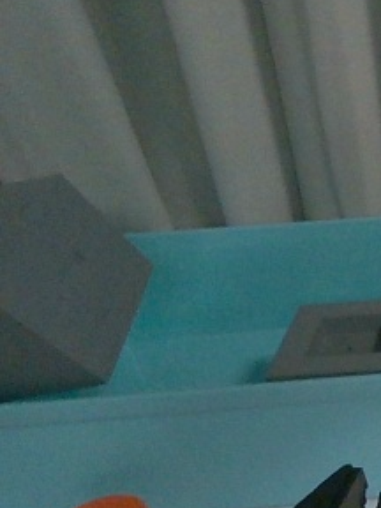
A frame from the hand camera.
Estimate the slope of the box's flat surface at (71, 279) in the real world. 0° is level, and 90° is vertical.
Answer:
65°
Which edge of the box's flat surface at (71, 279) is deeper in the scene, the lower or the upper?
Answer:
The upper edge
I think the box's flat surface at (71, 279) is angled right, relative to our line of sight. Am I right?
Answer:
Yes
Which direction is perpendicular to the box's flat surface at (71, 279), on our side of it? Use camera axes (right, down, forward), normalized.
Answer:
[0.74, -0.48, -0.47]
